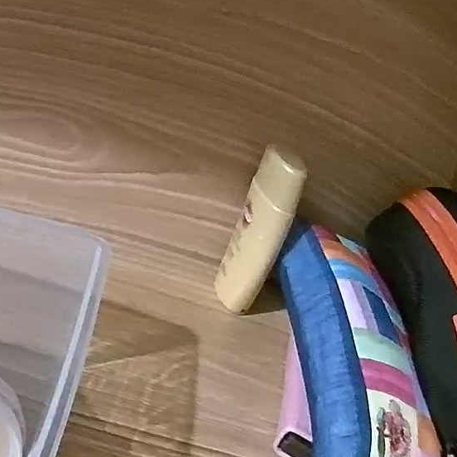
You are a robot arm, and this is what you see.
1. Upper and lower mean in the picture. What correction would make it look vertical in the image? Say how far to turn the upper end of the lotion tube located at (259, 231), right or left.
turn it 21 deg left
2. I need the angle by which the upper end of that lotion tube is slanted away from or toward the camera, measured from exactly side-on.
25 deg toward
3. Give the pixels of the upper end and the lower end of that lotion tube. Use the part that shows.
(286, 151) and (226, 309)
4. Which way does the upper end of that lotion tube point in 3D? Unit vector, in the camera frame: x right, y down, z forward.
[0.35, -0.83, -0.43]
